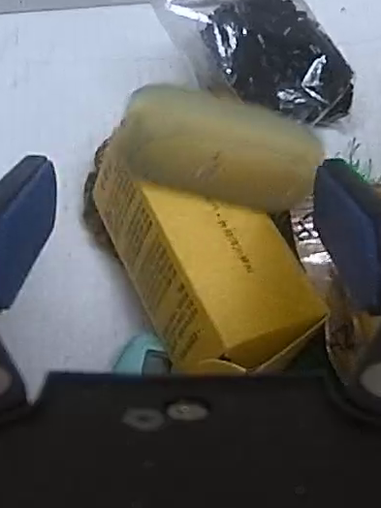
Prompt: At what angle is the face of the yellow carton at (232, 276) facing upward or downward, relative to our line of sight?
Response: Upward by 32°

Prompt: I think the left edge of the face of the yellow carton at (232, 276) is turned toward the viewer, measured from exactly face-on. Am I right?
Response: Yes

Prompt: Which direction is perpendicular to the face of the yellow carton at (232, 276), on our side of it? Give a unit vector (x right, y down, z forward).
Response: x=0.26, y=-0.53, z=-0.81

